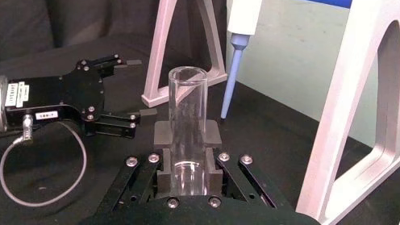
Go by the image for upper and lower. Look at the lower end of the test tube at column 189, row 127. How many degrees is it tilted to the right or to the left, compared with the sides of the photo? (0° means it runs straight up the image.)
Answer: 1 degree left
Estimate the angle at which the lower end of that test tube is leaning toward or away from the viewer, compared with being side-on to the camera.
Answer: 30 degrees away
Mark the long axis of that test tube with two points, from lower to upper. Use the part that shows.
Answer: column 188, row 195 and column 190, row 66
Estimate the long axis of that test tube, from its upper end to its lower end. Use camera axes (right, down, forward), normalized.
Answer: (-0.03, 0.89, 0.45)
